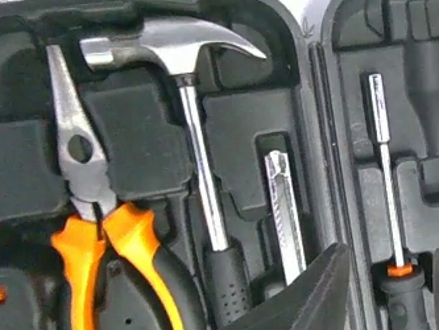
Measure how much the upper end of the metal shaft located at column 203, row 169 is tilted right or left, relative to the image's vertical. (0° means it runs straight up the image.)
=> 12° left
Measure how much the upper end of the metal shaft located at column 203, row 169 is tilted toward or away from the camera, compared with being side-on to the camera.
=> 7° toward
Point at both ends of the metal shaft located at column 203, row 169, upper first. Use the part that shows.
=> column 186, row 84 and column 220, row 251
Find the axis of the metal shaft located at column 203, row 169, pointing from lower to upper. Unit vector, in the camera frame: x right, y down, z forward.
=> [-0.18, -0.98, -0.11]
